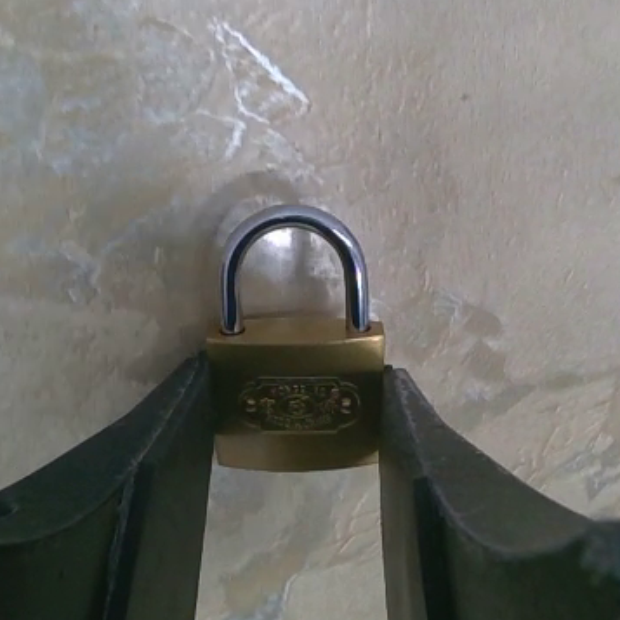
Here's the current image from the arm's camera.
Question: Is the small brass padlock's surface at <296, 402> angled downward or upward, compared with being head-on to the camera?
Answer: downward

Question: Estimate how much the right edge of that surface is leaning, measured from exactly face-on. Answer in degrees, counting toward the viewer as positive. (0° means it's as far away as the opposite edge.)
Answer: 4

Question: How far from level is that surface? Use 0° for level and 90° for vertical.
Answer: 22°

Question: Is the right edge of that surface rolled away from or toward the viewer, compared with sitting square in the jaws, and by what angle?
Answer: toward the viewer by 2°

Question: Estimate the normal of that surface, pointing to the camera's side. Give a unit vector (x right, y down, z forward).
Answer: x=-0.05, y=0.41, z=-0.91

